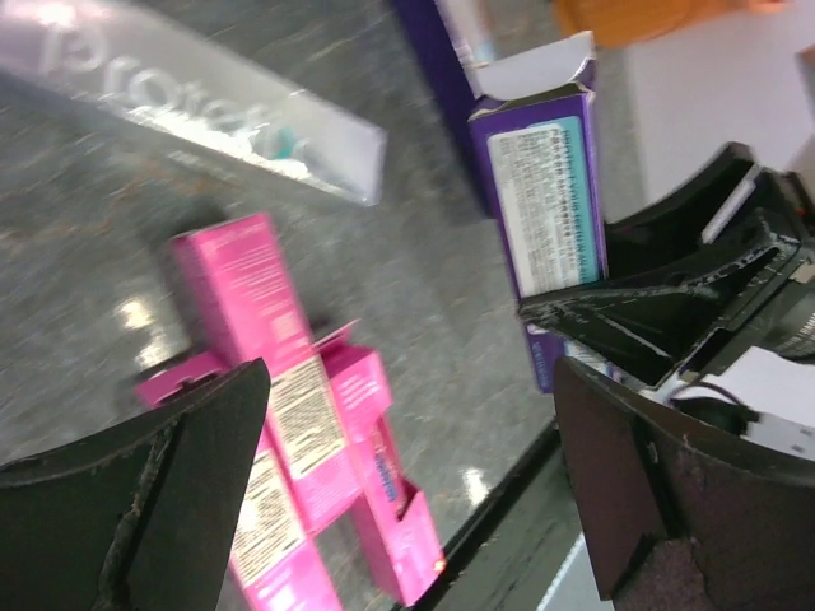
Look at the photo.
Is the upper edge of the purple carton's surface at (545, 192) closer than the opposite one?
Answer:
Yes.
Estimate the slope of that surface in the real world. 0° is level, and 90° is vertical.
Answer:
73 degrees.
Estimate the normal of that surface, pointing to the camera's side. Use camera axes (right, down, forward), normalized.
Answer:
[-0.27, 0.65, -0.71]
